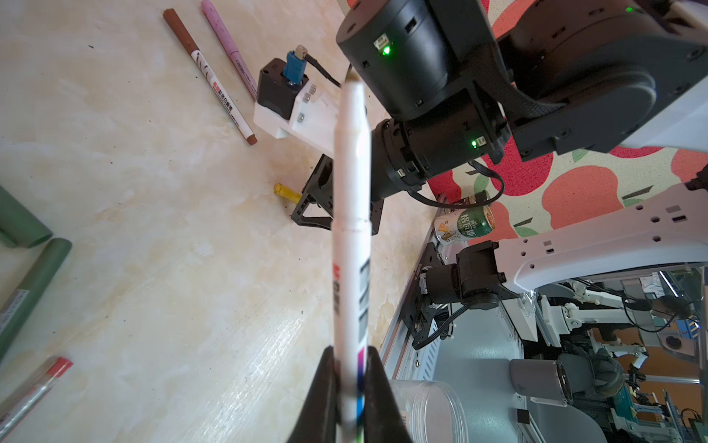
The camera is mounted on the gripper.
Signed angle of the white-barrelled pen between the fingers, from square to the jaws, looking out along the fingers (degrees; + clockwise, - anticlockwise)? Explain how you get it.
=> Ends: upper (351, 70); lower (350, 442)
Axis, lower to upper (right, down, forward): x=0.00, y=-0.95, z=-0.32
Fingers: x=-0.03, y=-0.47, z=0.88
Result: 0
